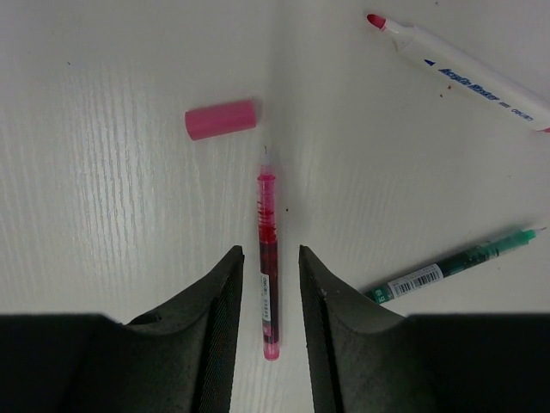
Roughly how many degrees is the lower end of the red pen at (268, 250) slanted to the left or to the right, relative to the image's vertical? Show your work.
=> Ends: lower (272, 360); upper (264, 147)
Result: 2 degrees right
